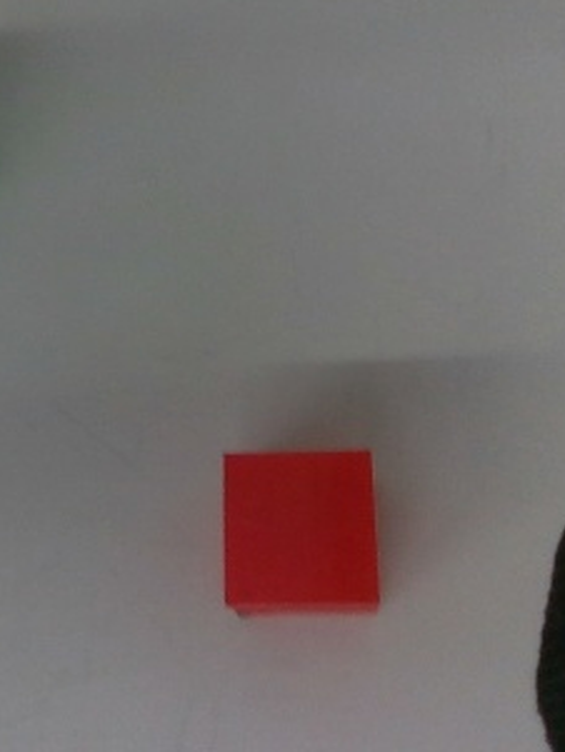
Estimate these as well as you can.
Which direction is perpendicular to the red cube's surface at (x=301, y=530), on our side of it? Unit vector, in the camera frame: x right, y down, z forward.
(-0.06, -0.32, -0.95)
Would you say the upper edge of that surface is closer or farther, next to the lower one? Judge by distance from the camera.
farther
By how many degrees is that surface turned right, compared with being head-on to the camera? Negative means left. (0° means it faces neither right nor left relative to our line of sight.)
-2
